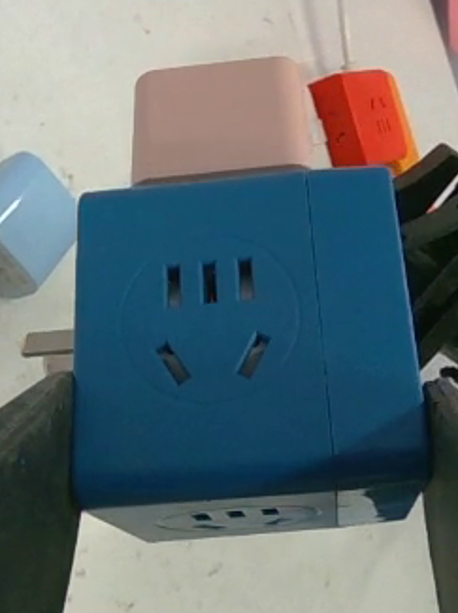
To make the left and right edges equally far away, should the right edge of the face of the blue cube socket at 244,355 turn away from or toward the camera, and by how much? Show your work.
Normal (right, down, forward): [-0.12, -0.37, -0.92]
Result: turn it away from the camera by 6°

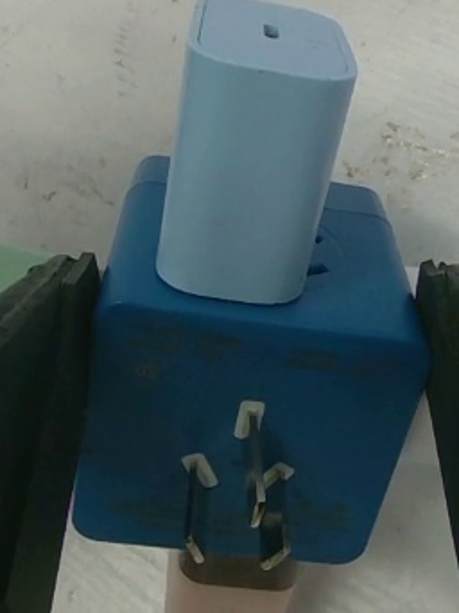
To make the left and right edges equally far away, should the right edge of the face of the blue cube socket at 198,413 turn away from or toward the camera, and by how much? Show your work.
Normal (right, down, forward): [-0.04, 0.53, -0.85]
Result: turn it away from the camera by 5°

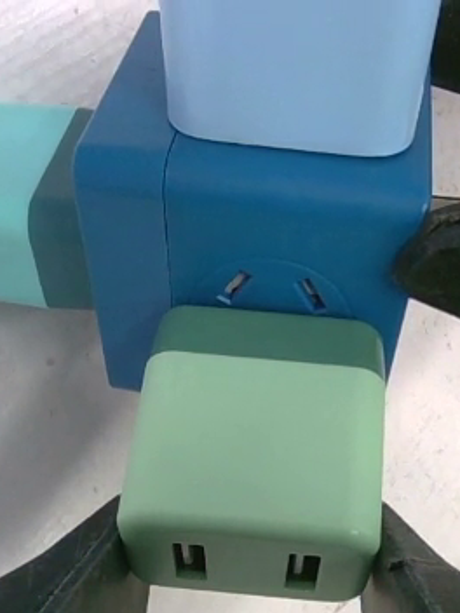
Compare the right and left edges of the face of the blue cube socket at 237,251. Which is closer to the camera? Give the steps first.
Normal (right, down, forward): [-0.12, 0.68, -0.73]
Result: the right edge

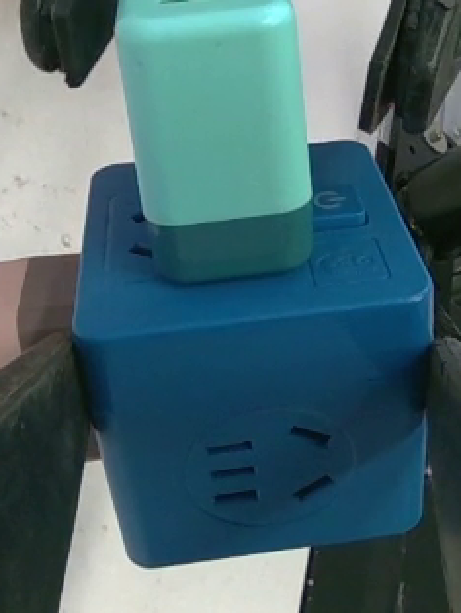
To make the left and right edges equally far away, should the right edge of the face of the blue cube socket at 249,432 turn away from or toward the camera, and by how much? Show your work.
Normal (right, down, forward): [0.06, 0.52, -0.85]
Result: turn it toward the camera by 6°

